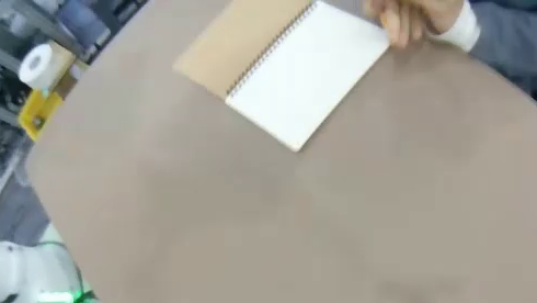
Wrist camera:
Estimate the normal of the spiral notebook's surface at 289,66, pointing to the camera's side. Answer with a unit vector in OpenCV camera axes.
(-0.36, -0.38, -0.85)
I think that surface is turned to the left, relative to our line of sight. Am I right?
yep
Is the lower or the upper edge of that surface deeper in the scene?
upper
